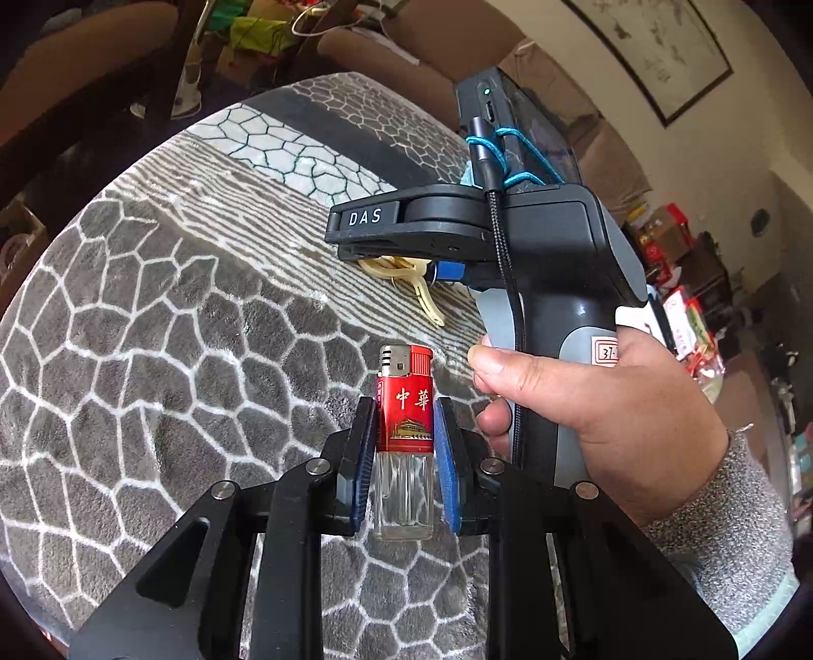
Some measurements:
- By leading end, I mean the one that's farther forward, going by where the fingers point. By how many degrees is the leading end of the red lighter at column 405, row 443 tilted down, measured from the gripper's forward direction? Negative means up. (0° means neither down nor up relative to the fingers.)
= -56
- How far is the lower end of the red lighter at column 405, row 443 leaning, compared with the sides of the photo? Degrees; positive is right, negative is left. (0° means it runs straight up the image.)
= 0
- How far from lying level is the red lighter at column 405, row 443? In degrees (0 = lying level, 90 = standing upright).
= 12 degrees
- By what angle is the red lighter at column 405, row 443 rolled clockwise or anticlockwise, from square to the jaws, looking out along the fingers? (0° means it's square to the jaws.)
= 0 degrees
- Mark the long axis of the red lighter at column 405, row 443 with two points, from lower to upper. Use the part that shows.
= column 405, row 540 and column 405, row 344
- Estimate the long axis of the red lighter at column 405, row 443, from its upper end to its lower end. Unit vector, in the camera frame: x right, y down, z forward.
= x=0.00, y=0.95, z=-0.31
